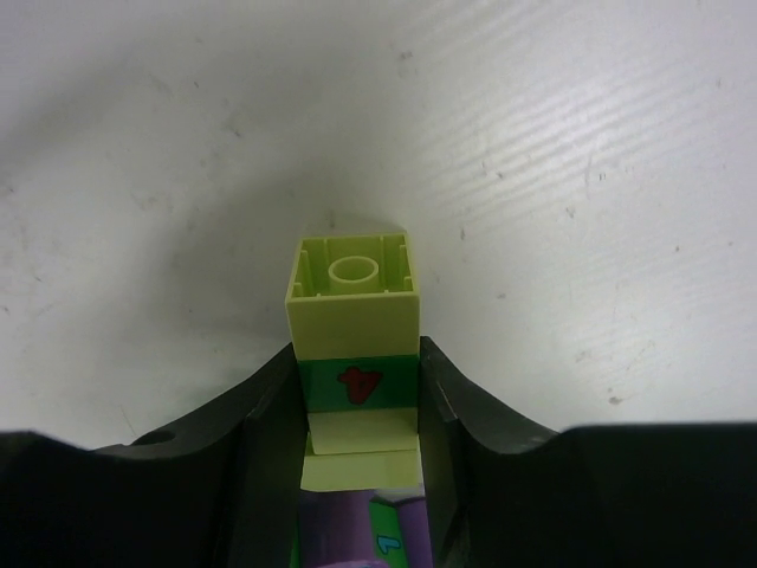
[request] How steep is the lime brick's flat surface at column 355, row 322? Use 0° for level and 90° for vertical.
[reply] 4°.
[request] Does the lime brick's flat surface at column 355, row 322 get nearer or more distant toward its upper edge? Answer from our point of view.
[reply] Nearer.
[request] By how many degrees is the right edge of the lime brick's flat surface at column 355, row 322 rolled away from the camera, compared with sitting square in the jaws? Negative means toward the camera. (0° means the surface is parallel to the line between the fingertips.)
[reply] 2
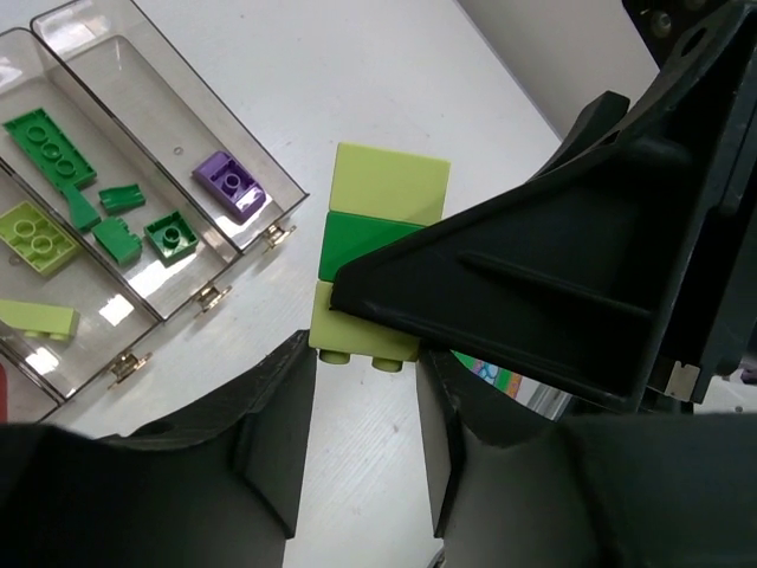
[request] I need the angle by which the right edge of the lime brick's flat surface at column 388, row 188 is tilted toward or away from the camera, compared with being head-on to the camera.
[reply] Away from the camera by 2°.
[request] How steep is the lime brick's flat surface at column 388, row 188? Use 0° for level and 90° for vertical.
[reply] 29°.
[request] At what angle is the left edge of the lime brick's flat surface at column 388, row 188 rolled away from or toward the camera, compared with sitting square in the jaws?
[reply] Toward the camera by 2°.
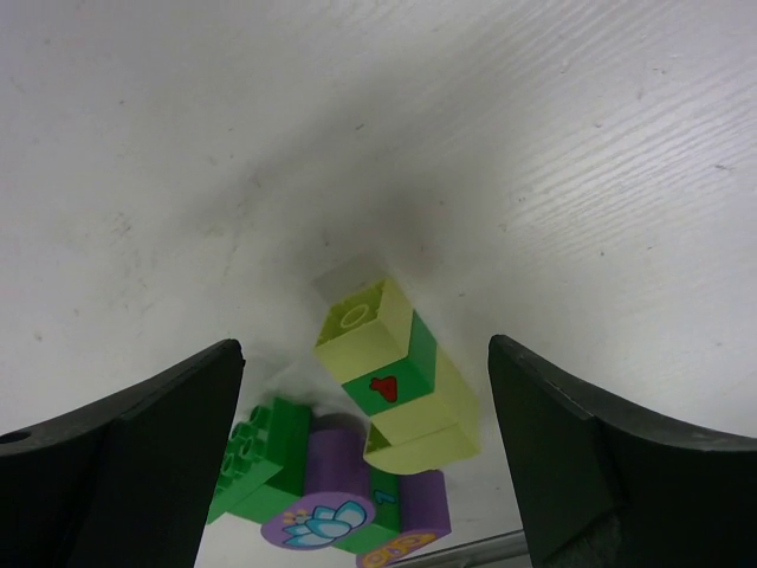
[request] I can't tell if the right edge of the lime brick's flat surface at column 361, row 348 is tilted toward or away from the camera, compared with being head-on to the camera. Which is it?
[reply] Toward the camera.
